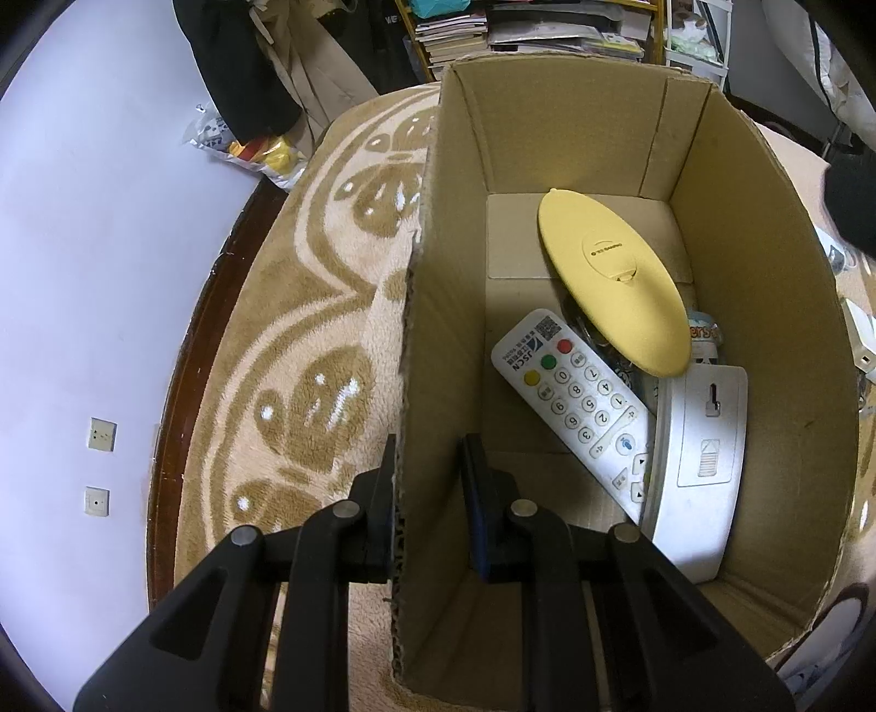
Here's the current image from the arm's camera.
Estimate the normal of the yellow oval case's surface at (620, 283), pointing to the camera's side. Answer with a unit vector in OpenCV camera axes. [-0.40, -0.45, -0.80]
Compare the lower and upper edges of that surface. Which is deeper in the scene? Upper.
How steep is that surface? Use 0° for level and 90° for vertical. 10°.
